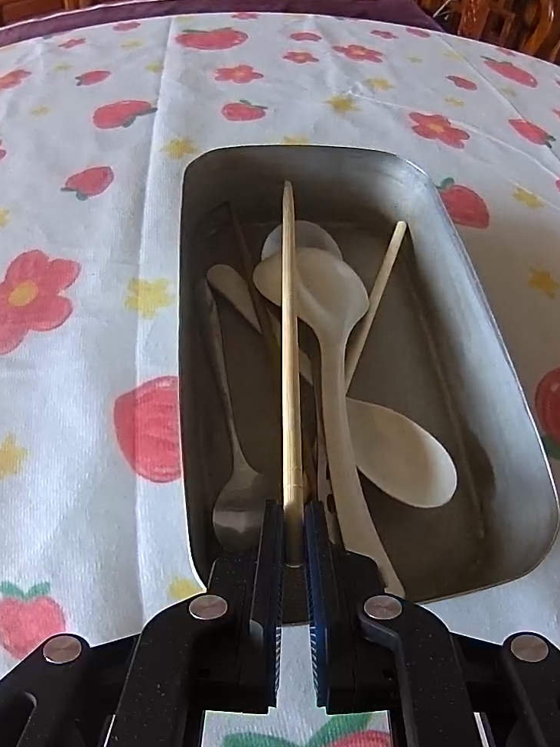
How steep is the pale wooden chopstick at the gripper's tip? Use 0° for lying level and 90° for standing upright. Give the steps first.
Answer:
Ends: lower x=294, y=559; upper x=286, y=181
Axis, upper to lower (right, down, forward): (0.00, 0.80, -0.61)
Up: (0.07, -0.50, -0.86)
Result: 7 degrees
